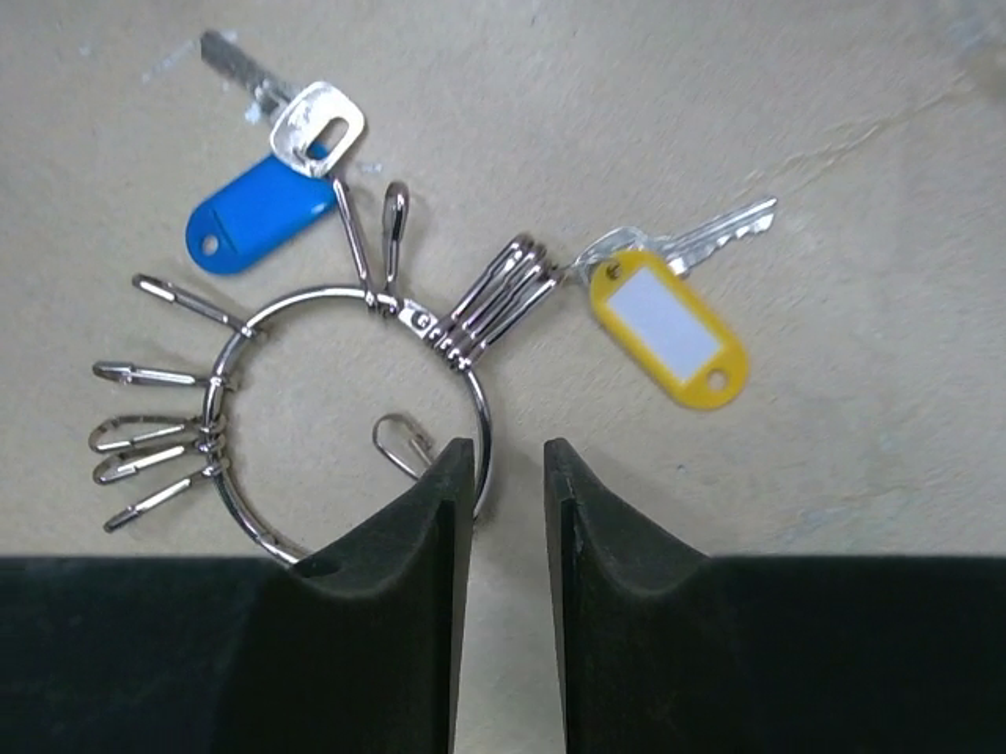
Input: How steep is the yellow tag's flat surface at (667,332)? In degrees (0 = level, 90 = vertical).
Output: 0°
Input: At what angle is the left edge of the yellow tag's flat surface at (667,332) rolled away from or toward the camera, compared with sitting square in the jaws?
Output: 5° away
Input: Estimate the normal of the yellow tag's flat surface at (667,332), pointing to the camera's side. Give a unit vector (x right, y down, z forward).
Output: x=-0.11, y=0.07, z=-0.99
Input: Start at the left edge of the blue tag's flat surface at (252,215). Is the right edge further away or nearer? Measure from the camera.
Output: nearer
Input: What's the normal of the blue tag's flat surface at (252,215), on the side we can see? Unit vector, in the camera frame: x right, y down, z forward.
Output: x=-0.14, y=0.07, z=-0.99
